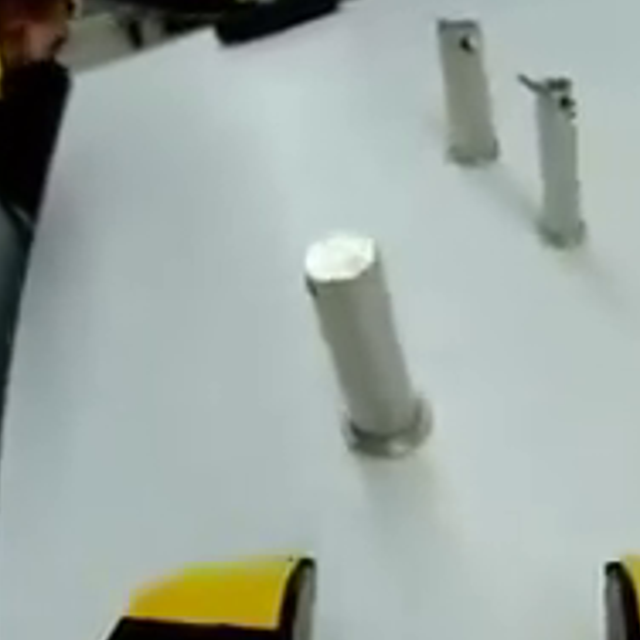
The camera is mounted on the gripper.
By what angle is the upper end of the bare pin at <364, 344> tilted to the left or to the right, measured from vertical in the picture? left by 16°
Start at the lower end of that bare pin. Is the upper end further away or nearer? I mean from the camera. nearer
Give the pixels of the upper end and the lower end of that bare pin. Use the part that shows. <332, 233> and <398, 455>
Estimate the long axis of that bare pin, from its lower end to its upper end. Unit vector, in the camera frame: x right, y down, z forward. (-0.25, -0.76, -0.60)
